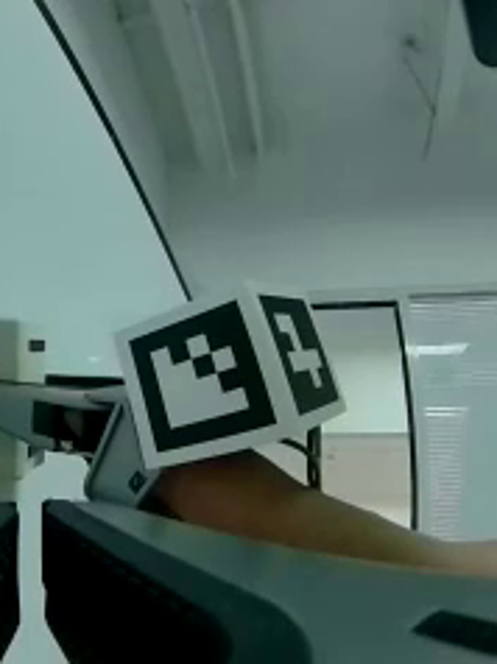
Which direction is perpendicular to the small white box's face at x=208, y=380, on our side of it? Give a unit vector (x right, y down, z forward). [-0.12, -0.16, -0.98]
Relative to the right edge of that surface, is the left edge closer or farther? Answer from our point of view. Farther.
